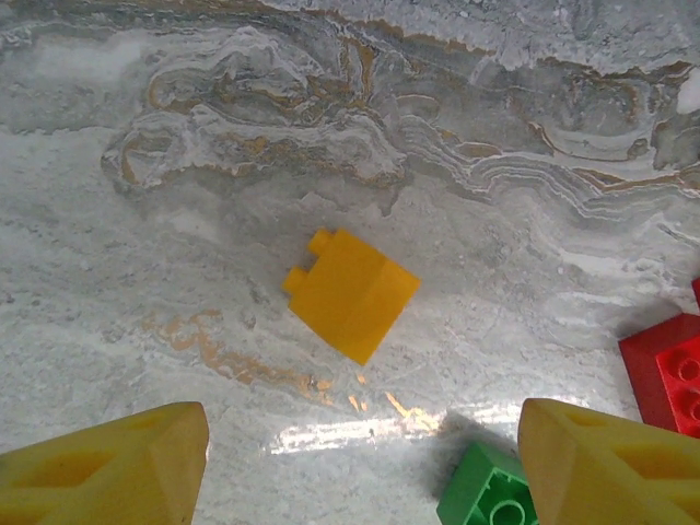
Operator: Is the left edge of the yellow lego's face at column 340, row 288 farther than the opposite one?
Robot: yep
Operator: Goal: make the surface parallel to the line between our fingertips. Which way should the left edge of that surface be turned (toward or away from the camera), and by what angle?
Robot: turn it 29 degrees toward the camera
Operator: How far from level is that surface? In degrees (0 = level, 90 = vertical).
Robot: 43 degrees
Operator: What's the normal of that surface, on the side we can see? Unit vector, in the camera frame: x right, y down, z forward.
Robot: x=-0.52, y=-0.28, z=-0.81
